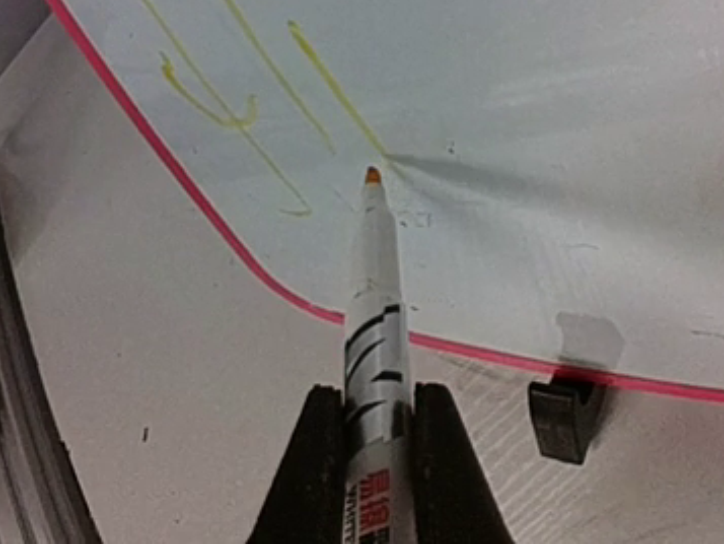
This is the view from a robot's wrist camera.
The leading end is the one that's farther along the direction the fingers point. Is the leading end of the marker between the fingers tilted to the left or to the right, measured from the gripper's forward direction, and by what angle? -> 0°.
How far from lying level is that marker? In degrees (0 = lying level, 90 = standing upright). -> 23°.
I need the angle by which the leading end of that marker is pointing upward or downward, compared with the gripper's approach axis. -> Upward by 2°.
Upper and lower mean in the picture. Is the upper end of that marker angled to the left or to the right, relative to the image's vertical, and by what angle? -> To the right by 1°.
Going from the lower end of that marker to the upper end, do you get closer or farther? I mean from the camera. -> Farther.
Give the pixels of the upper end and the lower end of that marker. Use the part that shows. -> (378, 167) and (375, 543)
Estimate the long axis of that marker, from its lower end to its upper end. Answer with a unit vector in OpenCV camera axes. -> (0.02, -0.72, 0.69)
